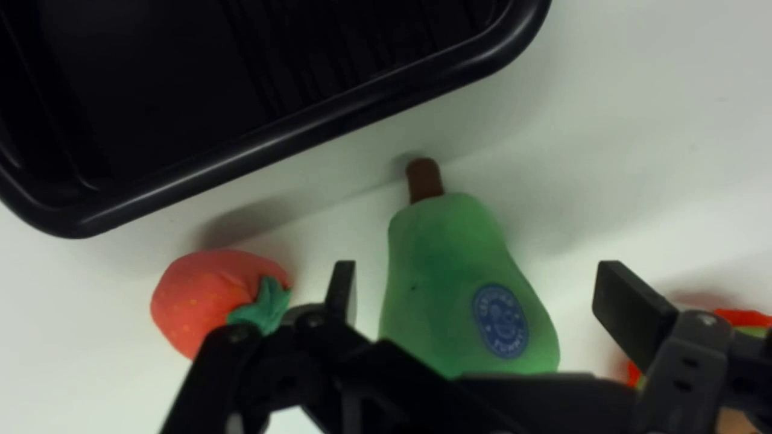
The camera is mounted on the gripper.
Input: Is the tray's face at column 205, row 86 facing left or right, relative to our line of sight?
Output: left
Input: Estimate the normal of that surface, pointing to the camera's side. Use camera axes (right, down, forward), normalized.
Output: x=-0.12, y=0.17, z=-0.98
